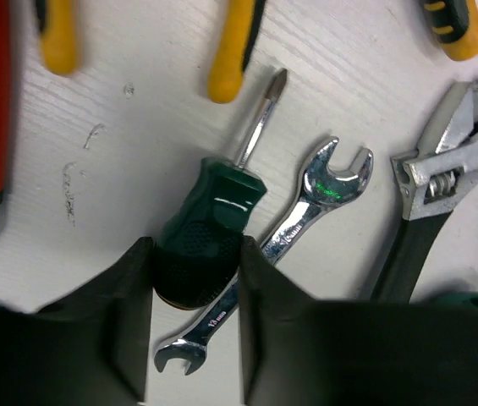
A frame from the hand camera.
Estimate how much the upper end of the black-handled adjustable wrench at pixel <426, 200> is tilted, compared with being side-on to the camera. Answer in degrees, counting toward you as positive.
16

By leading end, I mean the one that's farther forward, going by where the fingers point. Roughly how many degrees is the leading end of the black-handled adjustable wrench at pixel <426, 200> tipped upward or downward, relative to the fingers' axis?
60° upward

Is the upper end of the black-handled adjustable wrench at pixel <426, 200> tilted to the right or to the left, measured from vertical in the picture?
to the right

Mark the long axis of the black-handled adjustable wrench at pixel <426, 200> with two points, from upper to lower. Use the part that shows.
<462, 81> and <394, 308>

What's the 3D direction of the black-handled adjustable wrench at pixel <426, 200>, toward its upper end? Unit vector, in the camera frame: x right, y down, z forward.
[0.08, -0.94, -0.34]

